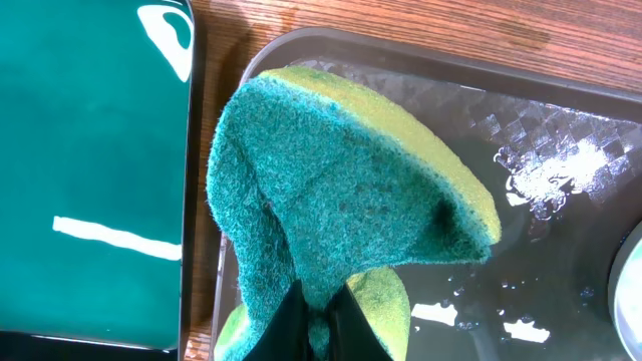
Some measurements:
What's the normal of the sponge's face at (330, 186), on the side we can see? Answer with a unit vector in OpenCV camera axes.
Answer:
[-0.21, 0.31, -0.93]
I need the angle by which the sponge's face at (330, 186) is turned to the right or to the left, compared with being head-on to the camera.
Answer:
11 degrees left
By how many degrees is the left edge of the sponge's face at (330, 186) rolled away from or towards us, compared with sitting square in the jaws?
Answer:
12 degrees away
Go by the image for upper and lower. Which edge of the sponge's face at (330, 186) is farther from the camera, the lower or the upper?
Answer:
lower
